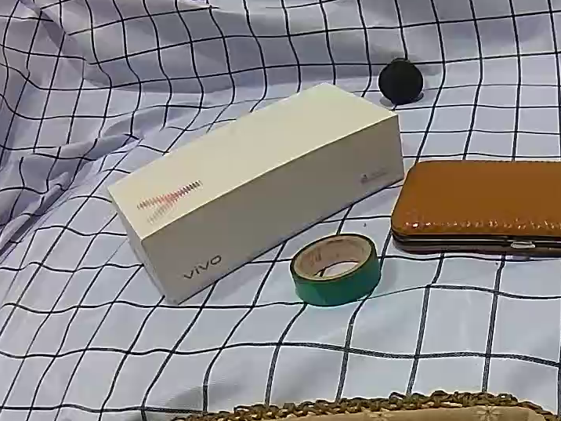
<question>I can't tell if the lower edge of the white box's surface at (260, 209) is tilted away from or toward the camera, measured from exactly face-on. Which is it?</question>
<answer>Away from the camera</answer>
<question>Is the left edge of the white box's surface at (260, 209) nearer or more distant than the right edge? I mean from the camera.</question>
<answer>Nearer</answer>
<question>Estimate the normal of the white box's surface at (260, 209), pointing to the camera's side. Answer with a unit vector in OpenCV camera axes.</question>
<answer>[0.46, 0.38, -0.80]</answer>
